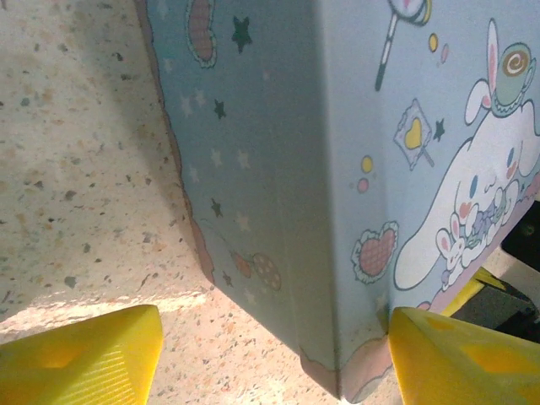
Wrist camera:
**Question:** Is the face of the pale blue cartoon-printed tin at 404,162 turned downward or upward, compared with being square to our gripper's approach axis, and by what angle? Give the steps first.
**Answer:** Normal (right, down, forward): [0.64, 0.25, -0.73]
Fingers: [0.02, -0.46, 0.89]
Result: Upward by 8°

